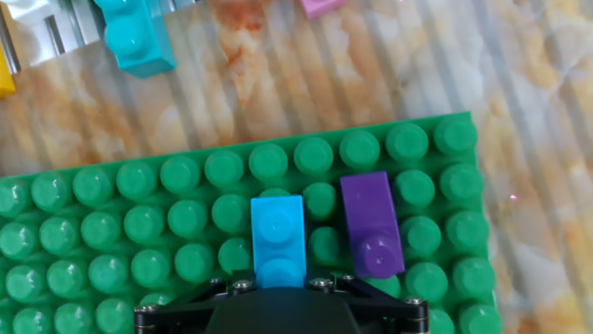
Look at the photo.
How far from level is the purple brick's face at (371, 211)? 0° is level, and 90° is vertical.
23°.
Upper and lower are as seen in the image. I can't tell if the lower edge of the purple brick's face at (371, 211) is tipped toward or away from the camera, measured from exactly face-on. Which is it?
Toward.
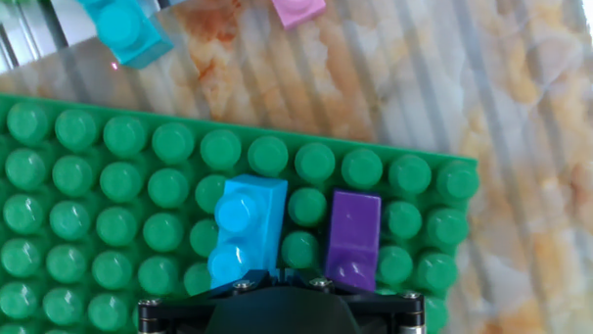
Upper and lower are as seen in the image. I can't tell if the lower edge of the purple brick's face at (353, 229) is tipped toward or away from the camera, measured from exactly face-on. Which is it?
Toward.
